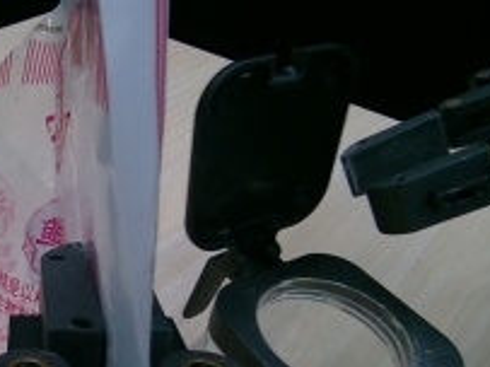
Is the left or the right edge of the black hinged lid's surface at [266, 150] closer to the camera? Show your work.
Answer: Normal (right, down, forward): [0.66, 0.41, -0.63]
Result: the left edge
